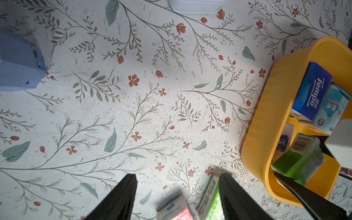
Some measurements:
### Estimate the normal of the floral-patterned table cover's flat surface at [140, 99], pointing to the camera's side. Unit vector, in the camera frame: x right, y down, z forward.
(0.24, 0.10, -0.97)

